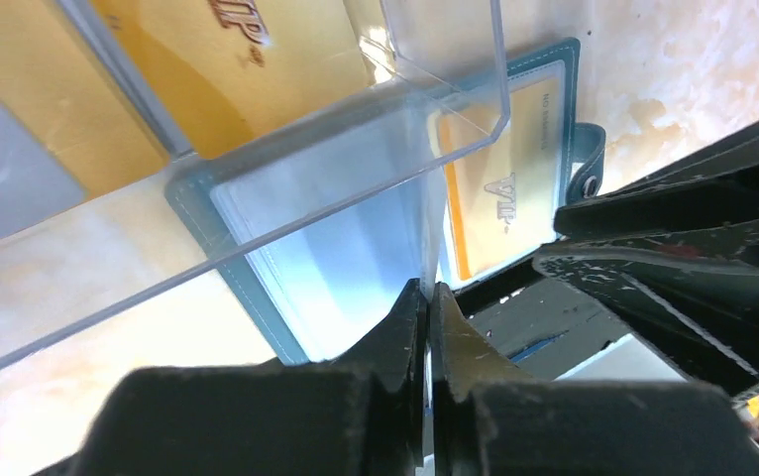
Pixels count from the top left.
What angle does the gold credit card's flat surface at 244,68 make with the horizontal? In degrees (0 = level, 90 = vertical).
1 deg

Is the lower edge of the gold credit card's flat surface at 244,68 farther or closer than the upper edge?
farther

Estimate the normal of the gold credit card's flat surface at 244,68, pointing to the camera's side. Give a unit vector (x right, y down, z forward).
(0.36, 0.53, -0.77)

